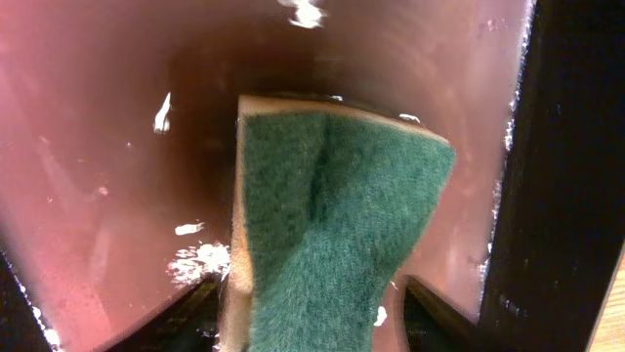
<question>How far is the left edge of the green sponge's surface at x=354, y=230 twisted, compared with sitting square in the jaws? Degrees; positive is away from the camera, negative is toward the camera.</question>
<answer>-8</answer>
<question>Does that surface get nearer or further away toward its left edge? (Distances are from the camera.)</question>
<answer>nearer</answer>
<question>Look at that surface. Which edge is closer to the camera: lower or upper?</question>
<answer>the upper edge</answer>
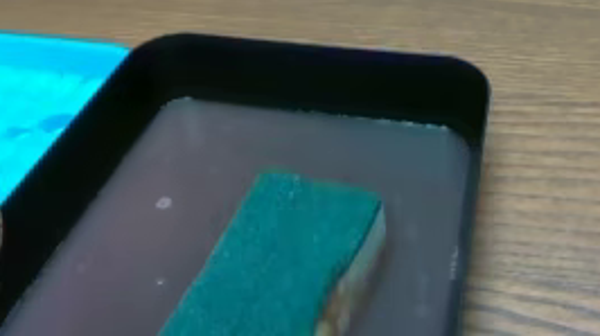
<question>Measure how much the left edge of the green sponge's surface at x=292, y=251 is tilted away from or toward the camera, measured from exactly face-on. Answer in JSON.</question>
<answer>{"direction": "away", "degrees": 6}</answer>
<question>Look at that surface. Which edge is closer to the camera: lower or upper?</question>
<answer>the lower edge</answer>
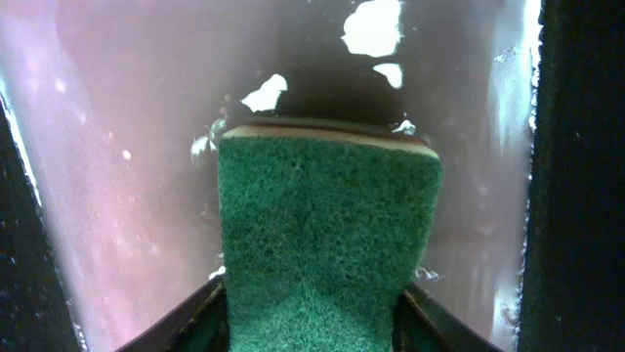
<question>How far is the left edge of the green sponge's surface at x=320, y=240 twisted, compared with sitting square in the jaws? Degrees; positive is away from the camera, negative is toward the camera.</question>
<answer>3</answer>
